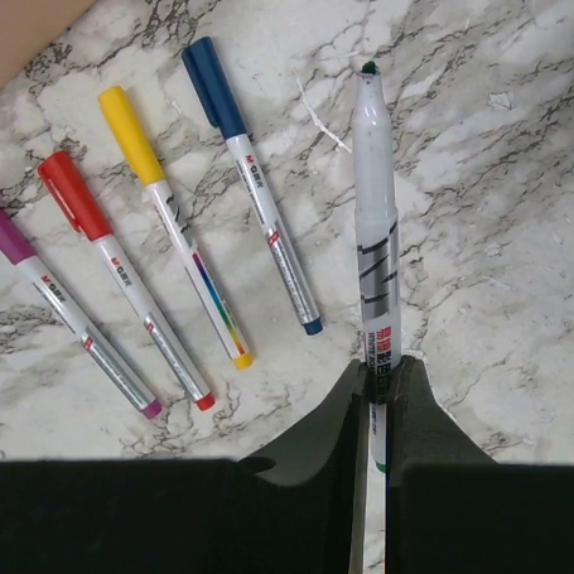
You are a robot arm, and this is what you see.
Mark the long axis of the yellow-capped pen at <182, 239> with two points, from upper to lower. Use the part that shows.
<108, 88> and <246, 368>
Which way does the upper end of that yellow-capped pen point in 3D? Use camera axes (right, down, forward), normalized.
(-0.39, -0.91, -0.18)
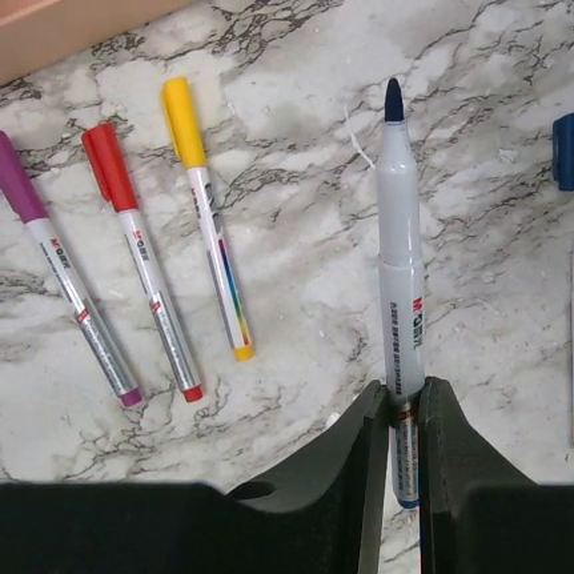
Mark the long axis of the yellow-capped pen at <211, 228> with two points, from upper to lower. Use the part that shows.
<172, 78> and <245, 360>
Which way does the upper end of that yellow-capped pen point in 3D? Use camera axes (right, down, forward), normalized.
(-0.22, -0.97, -0.04)
